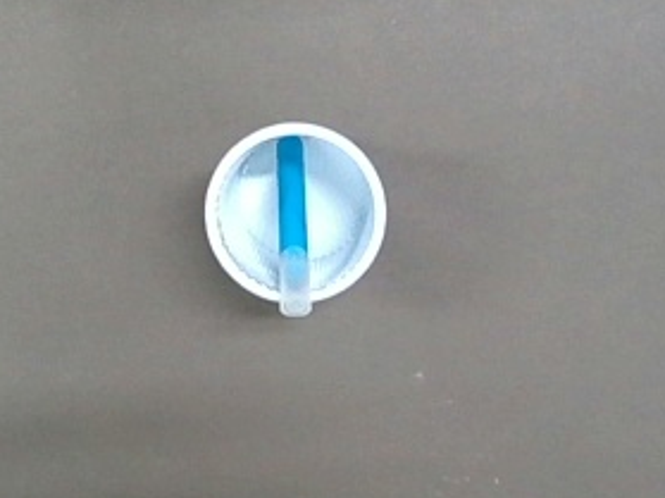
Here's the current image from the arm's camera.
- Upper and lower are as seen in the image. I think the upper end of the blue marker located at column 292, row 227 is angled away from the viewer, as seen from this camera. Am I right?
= Yes
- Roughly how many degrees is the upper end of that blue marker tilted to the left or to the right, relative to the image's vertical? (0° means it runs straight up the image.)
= Left by 2°
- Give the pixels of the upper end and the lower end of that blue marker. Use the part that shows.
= column 288, row 136 and column 296, row 315
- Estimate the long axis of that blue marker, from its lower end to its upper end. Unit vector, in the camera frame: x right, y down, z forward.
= [-0.05, -0.91, 0.41]
